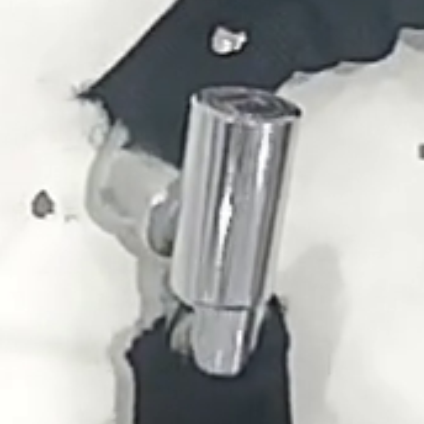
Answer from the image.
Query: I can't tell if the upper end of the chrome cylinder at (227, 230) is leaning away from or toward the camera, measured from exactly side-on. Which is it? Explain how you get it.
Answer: Ends: upper (242, 87); lower (211, 375)
Axis, lower to upper (right, down, forward): (0.10, -0.95, -0.30)
Result: toward the camera
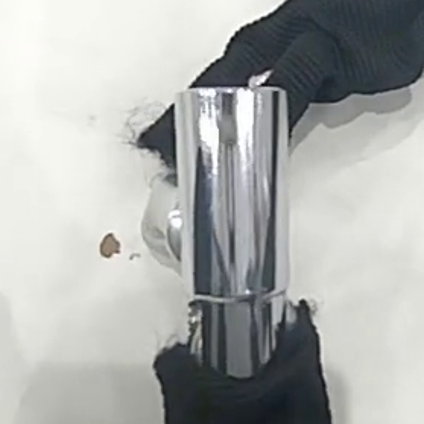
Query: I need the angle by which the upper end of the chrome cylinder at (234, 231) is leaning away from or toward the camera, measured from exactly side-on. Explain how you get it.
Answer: Ends: upper (230, 87); lower (238, 376)
Axis, lower to upper (right, down, forward): (-0.03, -1.00, -0.09)
Result: toward the camera by 7°
